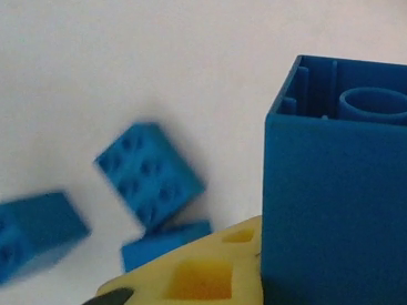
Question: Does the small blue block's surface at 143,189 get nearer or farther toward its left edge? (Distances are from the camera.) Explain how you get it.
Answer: Normal (right, down, forward): x=-0.41, y=0.06, z=-0.91
Result: Farther

